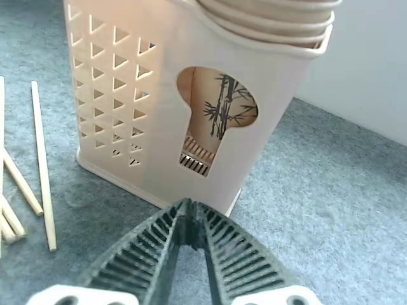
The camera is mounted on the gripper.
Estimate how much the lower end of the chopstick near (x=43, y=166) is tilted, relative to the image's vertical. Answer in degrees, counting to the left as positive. -6
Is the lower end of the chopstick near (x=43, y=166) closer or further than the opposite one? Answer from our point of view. Closer.
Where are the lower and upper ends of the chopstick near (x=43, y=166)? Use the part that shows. (x=52, y=251) and (x=33, y=81)
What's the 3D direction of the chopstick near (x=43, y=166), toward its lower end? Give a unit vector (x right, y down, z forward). x=0.40, y=0.71, z=-0.58
